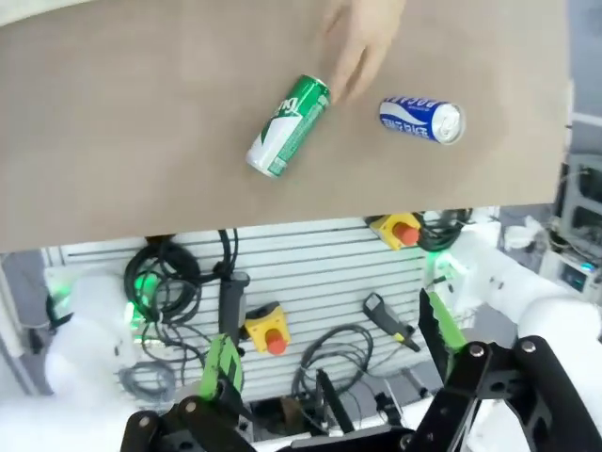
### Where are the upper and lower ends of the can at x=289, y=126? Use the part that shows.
x=321, y=81 and x=259, y=171

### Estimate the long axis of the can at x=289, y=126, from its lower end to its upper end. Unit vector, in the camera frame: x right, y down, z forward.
x=0.56, y=-0.80, z=-0.20

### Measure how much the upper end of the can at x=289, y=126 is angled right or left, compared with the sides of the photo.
Right by 34 deg.

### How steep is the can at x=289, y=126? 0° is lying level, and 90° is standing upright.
1 deg.

